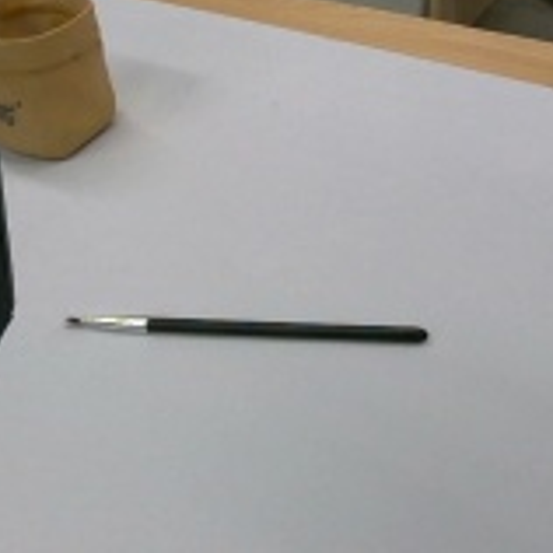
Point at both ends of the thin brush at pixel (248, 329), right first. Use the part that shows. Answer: (428, 336) and (68, 321)
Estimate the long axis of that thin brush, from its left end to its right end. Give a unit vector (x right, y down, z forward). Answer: (0.99, 0.03, -0.13)
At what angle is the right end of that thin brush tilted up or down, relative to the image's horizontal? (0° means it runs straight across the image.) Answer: 2° down
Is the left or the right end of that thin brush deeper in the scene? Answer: The left end
